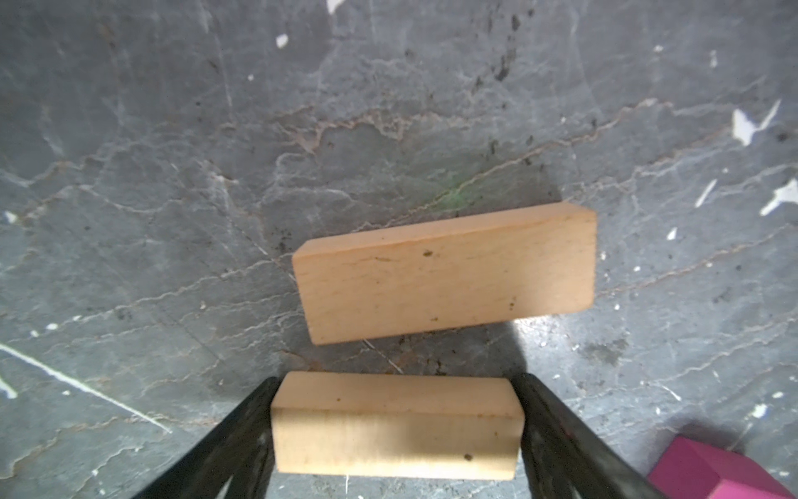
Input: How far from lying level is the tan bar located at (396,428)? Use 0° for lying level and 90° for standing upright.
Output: 3°.
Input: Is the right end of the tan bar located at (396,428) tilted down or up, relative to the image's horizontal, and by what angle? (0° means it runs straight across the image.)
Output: Down by 3°.
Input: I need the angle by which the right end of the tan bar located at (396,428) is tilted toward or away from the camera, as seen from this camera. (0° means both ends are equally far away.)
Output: Toward by 3°.
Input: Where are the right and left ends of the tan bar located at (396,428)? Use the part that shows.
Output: (527,434) and (267,422)
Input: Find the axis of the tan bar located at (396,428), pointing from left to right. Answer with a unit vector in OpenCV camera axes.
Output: x=1.00, y=0.01, z=-0.06
